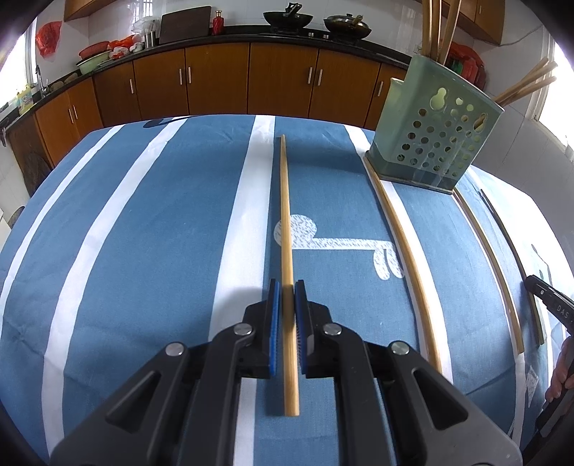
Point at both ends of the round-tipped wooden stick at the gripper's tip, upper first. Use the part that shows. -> (282, 134) and (292, 416)
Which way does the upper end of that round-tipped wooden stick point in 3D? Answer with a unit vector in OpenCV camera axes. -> x=-0.03, y=-0.76, z=0.64
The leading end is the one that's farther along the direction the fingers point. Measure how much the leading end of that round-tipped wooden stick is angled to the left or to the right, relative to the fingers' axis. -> 2 degrees left
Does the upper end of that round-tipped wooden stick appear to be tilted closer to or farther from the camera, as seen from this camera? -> farther
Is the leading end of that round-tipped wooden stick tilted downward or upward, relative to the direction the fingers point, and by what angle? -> 35 degrees up
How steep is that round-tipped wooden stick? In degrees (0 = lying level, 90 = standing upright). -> 1 degree
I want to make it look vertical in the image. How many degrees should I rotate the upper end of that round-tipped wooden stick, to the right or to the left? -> turn it 2 degrees right
